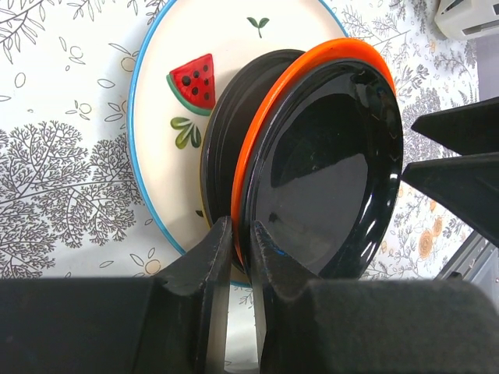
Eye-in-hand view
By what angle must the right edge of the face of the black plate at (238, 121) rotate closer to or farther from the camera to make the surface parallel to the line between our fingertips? turn it closer to the camera by 40 degrees
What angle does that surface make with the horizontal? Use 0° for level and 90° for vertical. 8 degrees
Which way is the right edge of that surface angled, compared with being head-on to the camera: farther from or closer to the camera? farther from the camera
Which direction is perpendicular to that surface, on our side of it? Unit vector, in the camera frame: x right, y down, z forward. (0.66, 0.17, -0.73)
